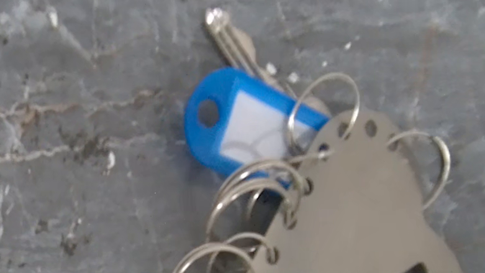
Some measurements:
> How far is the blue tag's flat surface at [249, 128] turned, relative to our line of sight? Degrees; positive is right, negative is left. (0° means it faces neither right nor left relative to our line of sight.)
34
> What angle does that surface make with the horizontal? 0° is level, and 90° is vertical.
16 deg
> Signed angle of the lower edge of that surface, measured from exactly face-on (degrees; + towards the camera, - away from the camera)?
9
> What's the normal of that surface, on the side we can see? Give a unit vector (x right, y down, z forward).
(0.55, -0.11, -0.83)
